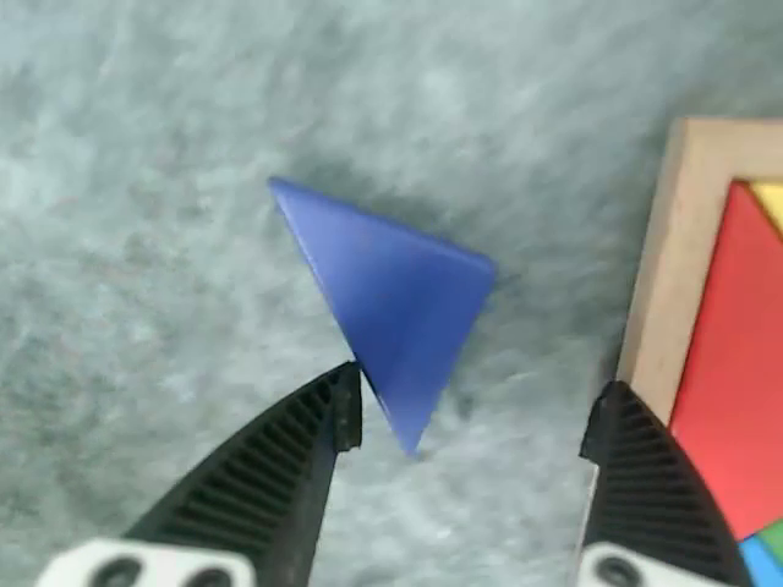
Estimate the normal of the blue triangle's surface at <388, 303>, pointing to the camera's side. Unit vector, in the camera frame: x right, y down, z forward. (0.00, 0.31, -0.95)
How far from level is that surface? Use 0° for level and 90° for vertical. 5 degrees.
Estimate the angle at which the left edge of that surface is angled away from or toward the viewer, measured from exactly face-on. 0 degrees.
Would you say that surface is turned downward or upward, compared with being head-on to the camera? Downward.
